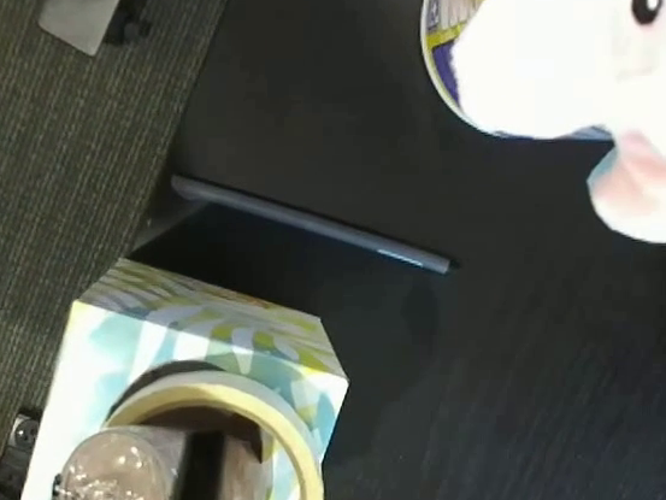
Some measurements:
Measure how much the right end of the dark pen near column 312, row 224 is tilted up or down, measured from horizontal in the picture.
17 degrees down
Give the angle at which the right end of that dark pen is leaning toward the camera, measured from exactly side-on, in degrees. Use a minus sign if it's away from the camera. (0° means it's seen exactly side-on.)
-6
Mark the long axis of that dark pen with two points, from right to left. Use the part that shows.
column 450, row 267 and column 171, row 179
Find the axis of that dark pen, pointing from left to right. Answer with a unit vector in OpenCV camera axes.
(0.95, 0.29, 0.14)
